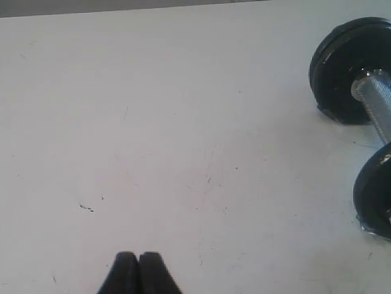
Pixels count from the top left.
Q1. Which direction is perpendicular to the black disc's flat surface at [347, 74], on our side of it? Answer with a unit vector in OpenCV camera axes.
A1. [0.01, 0.38, -0.92]

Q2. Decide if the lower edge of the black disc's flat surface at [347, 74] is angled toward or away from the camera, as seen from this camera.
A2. away

